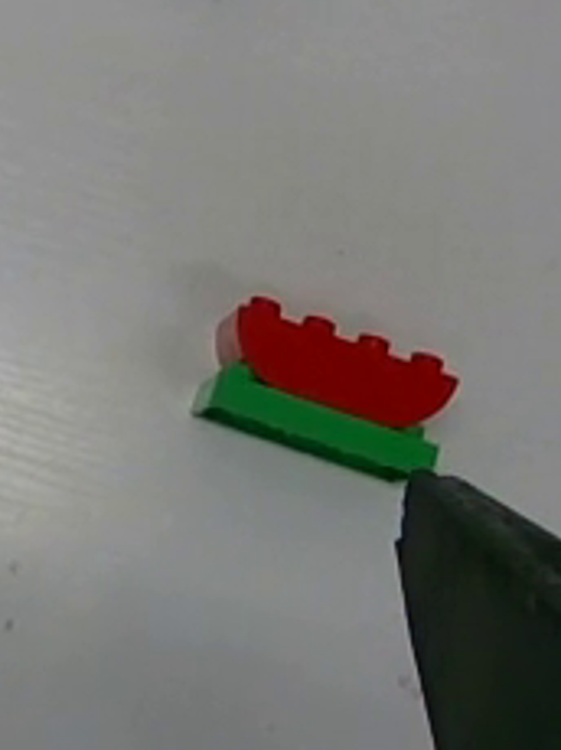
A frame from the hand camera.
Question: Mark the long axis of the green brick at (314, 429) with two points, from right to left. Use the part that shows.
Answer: (433, 471) and (199, 388)

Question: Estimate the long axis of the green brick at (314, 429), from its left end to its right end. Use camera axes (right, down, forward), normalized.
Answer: [0.92, 0.33, 0.21]

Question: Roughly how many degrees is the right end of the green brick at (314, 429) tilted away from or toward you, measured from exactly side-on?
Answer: Away from me by 15°.

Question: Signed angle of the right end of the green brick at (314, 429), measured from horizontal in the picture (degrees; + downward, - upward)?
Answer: 19

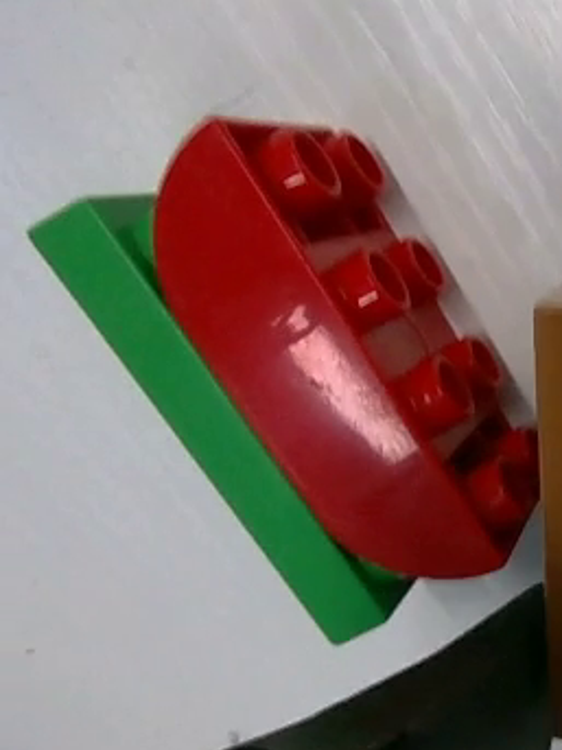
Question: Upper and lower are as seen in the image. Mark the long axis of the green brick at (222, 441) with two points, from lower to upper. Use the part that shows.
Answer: (364, 634) and (52, 212)

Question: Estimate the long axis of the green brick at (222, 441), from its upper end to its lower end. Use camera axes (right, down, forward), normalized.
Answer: [0.52, 0.85, 0.00]

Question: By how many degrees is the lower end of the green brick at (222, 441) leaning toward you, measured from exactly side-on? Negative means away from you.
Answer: -2

